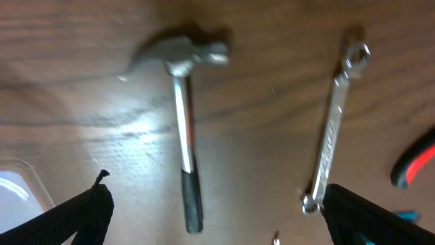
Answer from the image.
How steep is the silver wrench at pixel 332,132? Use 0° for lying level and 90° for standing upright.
2°
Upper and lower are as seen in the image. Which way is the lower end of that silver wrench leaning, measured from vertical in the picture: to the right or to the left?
left
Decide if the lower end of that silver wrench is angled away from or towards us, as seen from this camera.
away
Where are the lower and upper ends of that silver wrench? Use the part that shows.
310,217 and 353,43
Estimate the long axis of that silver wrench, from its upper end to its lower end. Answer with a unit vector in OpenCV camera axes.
x=0.02, y=0.89, z=0.45
